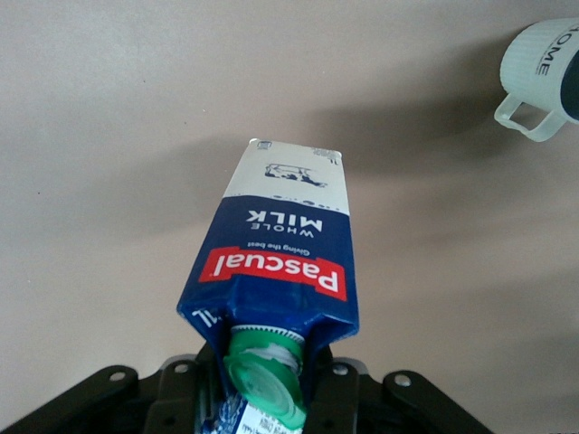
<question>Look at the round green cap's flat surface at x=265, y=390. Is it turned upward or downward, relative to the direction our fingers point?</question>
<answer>down</answer>
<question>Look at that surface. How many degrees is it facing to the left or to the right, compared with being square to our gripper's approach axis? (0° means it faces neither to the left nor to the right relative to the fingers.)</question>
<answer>left by 19 degrees</answer>
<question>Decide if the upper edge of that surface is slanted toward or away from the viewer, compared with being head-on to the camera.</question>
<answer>toward</answer>
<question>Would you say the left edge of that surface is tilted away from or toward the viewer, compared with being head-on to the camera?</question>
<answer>away</answer>
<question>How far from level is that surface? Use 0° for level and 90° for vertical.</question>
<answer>19 degrees</answer>
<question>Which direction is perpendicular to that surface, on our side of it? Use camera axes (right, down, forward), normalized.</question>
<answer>(-0.31, 0.36, -0.88)</answer>
